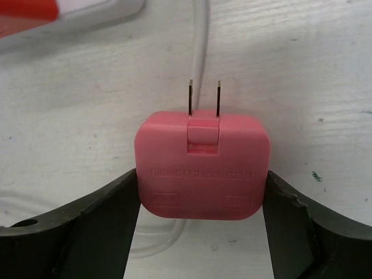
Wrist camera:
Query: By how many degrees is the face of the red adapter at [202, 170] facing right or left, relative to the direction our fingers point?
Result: 0 degrees
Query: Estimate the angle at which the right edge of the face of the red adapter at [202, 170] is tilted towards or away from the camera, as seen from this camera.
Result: 2 degrees towards the camera
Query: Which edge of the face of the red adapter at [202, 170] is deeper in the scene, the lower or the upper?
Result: the lower edge
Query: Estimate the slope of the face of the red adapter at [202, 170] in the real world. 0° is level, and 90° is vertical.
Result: 11 degrees
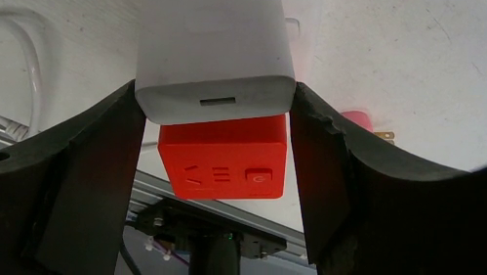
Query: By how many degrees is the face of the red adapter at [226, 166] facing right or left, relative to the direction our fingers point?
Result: 1 degree left
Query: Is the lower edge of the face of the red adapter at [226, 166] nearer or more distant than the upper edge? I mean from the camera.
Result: more distant
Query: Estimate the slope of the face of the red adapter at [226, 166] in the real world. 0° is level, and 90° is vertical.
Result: 1 degree
